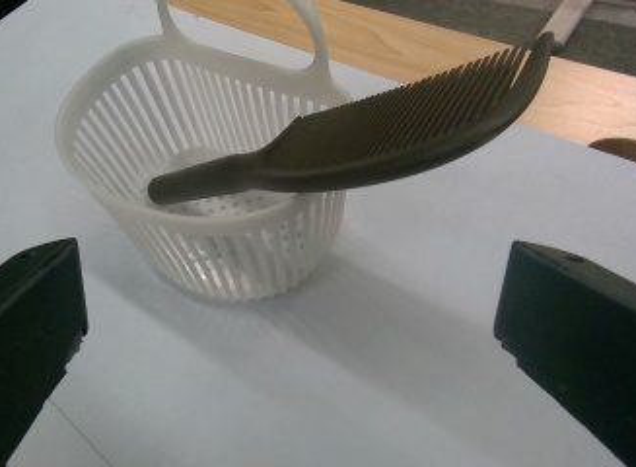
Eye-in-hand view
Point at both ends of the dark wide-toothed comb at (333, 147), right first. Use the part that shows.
(561, 87) and (150, 197)
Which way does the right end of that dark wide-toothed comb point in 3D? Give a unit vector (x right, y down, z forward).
[0.75, -0.06, -0.66]
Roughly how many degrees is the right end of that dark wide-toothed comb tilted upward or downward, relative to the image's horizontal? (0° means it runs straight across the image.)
up by 15°
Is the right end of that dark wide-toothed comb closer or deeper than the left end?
closer
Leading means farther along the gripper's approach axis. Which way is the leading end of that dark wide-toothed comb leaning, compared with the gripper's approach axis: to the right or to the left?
left
